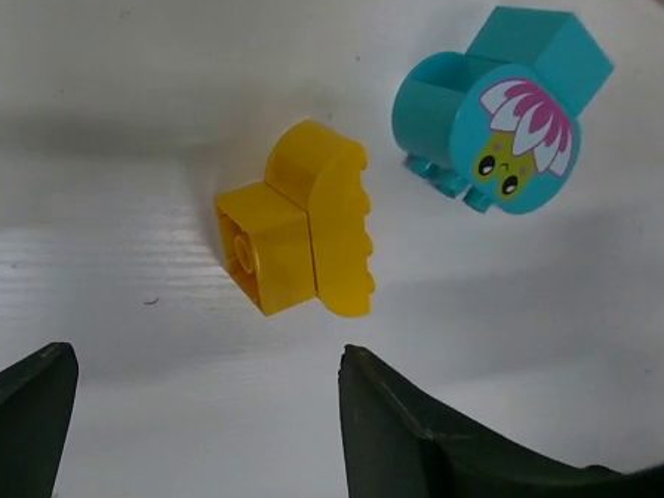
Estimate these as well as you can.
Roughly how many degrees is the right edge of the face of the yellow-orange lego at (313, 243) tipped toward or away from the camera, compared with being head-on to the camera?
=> Away by 31°
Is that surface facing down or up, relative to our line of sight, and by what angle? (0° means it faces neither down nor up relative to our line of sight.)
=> Down by 26°
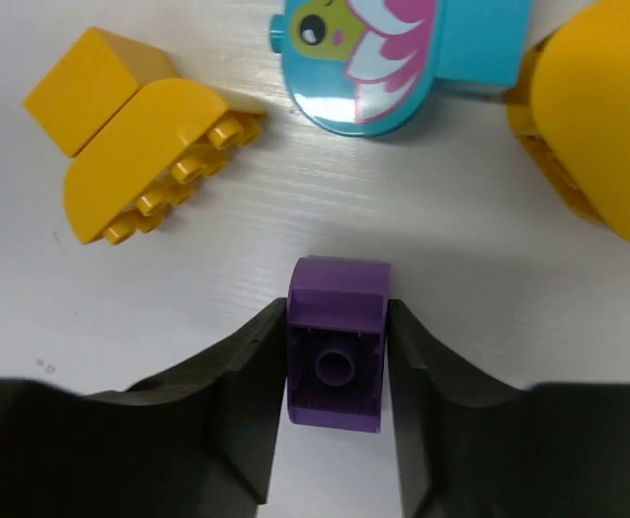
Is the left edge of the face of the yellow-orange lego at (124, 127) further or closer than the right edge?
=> Further
